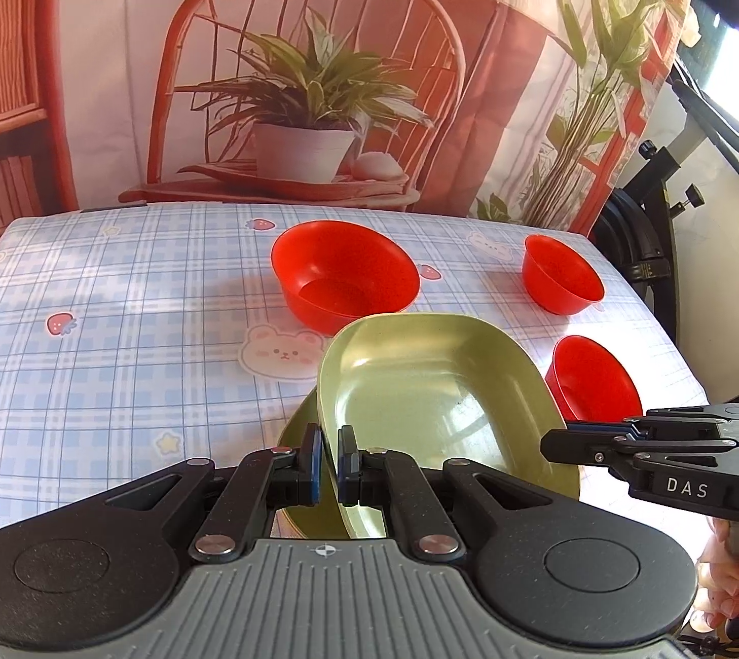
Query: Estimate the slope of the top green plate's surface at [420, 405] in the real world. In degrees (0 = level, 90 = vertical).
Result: 8°.
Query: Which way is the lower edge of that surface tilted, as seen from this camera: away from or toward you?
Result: Toward me.
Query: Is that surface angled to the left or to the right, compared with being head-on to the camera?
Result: To the right.
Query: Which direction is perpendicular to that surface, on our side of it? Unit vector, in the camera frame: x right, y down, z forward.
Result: x=0.32, y=-0.56, z=-0.77
